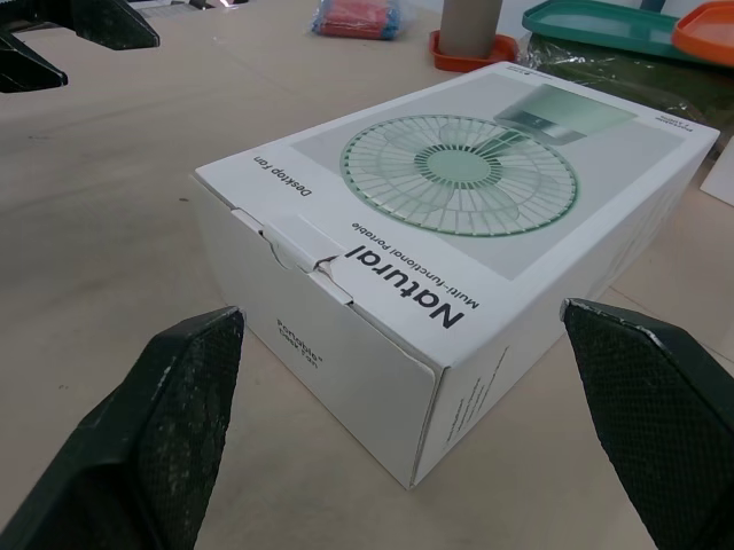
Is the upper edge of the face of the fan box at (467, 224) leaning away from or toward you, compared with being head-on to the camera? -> Away
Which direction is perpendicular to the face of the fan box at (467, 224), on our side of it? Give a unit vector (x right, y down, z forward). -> [0.03, -0.73, -0.68]
